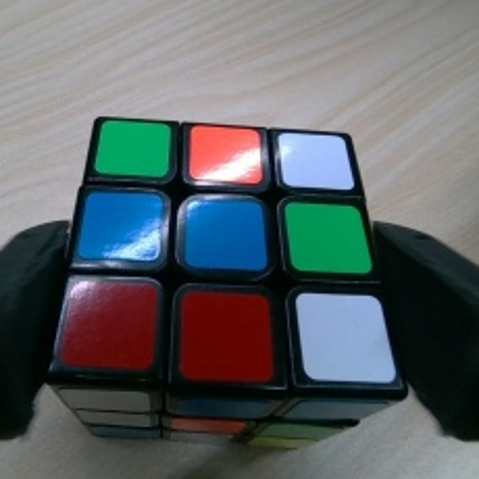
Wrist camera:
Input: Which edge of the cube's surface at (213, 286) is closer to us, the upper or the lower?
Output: Lower.
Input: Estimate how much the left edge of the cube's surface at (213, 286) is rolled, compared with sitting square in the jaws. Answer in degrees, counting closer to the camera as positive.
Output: 2
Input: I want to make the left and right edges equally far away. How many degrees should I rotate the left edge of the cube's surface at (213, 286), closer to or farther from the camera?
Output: Turn it 6 deg farther from the camera.
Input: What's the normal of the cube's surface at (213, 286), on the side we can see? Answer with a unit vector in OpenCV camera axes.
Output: (0.14, -0.48, -0.87)
